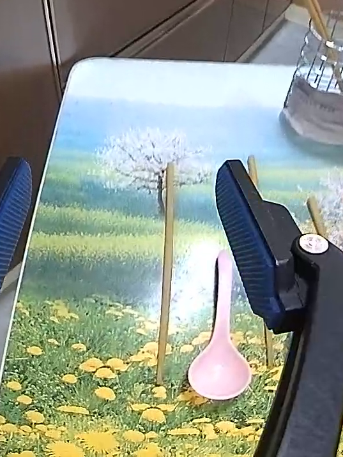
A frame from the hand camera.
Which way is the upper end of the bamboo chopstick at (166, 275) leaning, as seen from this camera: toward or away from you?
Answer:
Away.
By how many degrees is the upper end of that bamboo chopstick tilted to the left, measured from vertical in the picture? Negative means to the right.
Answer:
-3
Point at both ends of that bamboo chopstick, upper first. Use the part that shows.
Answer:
(170, 163) and (159, 385)
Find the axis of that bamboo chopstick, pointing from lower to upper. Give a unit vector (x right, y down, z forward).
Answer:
[0.02, -0.88, 0.48]
